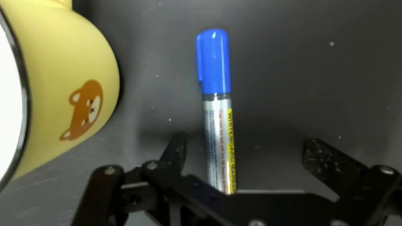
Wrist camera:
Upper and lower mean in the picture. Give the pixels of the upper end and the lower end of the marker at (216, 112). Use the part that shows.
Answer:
(210, 29) and (222, 194)
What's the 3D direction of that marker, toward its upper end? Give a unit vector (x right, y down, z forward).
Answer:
x=-0.08, y=-0.98, z=-0.17
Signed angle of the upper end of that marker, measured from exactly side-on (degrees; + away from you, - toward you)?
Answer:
-11
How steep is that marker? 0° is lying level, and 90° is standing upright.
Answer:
0°.
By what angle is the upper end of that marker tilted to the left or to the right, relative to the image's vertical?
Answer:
4° left.
